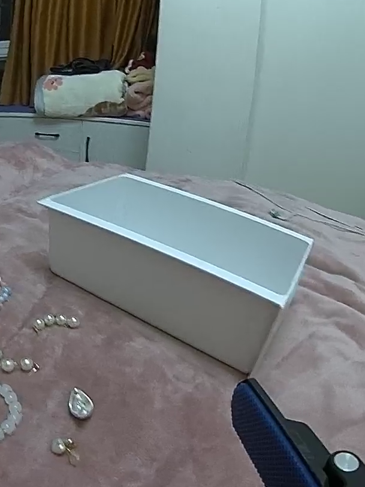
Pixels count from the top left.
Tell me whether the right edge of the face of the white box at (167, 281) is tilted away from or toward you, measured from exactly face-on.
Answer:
toward
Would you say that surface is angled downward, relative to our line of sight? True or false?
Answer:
true
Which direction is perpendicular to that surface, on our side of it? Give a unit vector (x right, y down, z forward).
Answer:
x=-0.48, y=0.40, z=-0.78
